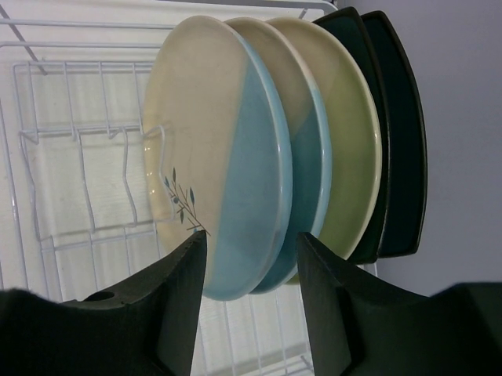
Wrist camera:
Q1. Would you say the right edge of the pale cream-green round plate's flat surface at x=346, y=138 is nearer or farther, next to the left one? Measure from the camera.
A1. nearer

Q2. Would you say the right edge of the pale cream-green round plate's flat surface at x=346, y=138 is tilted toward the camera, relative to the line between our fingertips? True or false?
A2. true

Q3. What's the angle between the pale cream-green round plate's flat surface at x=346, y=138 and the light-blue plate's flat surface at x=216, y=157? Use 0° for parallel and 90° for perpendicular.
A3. 3°

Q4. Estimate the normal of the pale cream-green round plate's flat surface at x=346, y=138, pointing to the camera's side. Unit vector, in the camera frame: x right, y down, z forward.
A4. [-0.77, 0.10, -0.64]

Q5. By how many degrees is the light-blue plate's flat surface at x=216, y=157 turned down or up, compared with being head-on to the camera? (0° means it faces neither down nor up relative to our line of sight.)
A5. down by 7°

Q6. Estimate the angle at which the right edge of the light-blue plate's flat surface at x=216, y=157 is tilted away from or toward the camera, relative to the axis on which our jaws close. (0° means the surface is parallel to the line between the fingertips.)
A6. toward the camera by 52°

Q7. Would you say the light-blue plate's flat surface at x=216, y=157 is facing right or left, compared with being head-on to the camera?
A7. left

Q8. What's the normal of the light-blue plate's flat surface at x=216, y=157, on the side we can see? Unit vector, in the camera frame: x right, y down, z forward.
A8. [-0.79, 0.12, -0.60]

